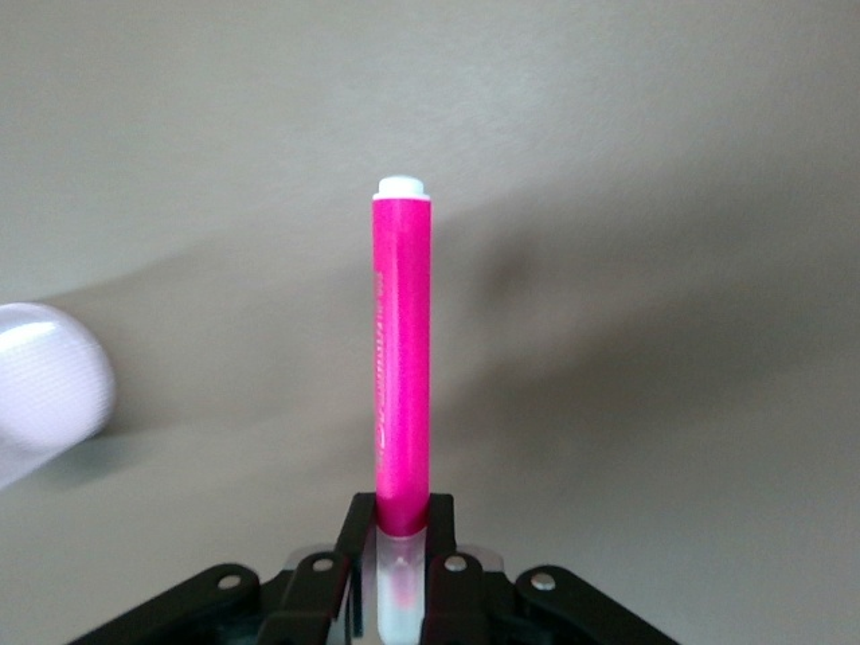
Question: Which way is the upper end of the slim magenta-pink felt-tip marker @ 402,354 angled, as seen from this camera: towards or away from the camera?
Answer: Towards

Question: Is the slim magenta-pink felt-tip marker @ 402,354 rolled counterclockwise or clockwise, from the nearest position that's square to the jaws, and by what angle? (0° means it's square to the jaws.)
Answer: Clockwise by 2°

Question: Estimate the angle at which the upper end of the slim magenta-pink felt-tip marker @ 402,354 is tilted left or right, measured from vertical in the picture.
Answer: 0°

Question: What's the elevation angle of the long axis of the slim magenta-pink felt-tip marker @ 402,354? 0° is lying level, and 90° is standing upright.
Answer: 6°

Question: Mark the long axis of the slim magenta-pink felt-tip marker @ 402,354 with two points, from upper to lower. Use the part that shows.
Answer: 402,176 and 403,536

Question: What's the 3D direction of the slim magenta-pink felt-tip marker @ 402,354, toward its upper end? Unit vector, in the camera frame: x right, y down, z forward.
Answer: (0.01, -0.98, -0.20)

